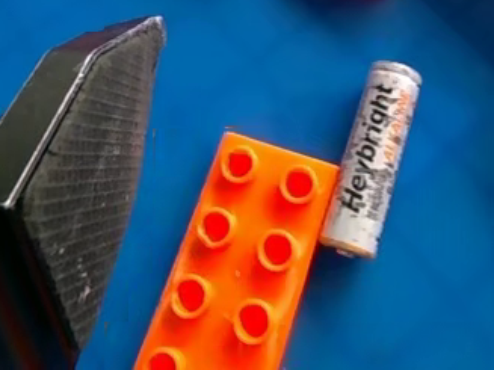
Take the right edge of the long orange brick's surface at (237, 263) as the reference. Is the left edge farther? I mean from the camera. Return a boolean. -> True
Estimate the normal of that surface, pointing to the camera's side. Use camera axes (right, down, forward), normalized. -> x=-0.16, y=-0.15, z=-0.97
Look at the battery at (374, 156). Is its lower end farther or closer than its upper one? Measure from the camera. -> Closer
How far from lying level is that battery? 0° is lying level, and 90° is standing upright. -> 2°
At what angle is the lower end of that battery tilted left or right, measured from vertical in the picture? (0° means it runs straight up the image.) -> 16° left
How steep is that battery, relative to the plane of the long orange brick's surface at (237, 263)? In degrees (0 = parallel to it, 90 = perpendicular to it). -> 1°
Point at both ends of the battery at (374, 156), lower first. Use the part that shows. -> (345, 254) and (401, 63)
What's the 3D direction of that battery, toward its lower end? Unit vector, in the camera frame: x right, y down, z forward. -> x=-0.34, y=0.94, z=-0.07
